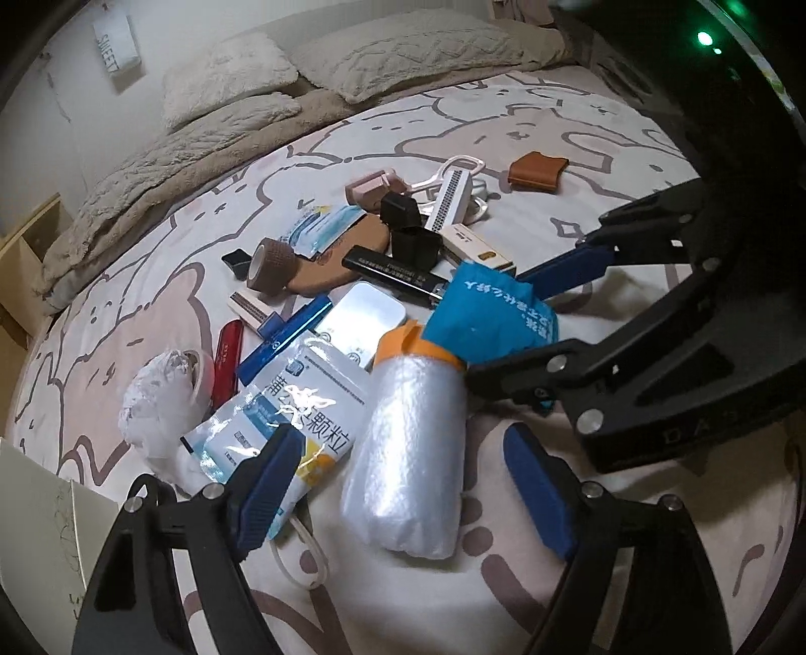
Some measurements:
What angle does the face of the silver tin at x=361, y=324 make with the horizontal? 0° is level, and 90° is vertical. 16 degrees
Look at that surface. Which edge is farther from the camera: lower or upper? upper
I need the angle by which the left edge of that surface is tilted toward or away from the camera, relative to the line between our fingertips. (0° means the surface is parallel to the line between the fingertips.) 5 degrees away
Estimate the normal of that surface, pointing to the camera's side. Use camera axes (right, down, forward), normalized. x=-0.06, y=-0.41, z=-0.91
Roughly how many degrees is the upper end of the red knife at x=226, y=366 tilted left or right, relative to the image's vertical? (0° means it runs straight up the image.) 9 degrees right
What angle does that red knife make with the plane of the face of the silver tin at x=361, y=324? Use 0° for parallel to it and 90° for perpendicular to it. 17 degrees
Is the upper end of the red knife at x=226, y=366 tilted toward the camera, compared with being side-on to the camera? no
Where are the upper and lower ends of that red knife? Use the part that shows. x=235, y=318 and x=220, y=415
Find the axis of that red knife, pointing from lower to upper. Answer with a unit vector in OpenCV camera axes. x=-0.21, y=-0.73, z=0.66
